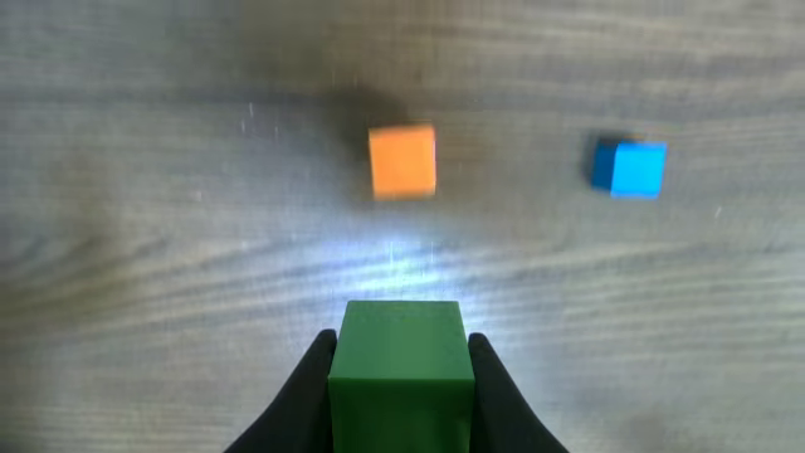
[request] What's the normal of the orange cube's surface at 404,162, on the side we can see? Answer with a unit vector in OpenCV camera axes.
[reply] [-0.06, 0.12, -0.99]
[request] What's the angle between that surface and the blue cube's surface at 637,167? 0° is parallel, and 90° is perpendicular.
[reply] 4°.
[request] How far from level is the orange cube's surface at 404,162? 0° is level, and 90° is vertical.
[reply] 4°.
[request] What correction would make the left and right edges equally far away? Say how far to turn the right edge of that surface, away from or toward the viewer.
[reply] Turn it away from the viewer by 3°.
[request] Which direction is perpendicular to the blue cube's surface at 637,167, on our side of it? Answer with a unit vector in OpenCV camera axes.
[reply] [-0.06, 0.18, -0.98]
